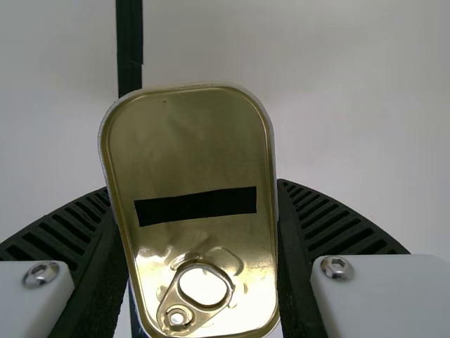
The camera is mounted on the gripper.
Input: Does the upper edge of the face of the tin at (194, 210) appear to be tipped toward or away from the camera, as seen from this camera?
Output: toward
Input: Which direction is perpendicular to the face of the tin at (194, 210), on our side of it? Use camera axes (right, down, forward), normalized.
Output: [0.05, 0.14, -0.99]
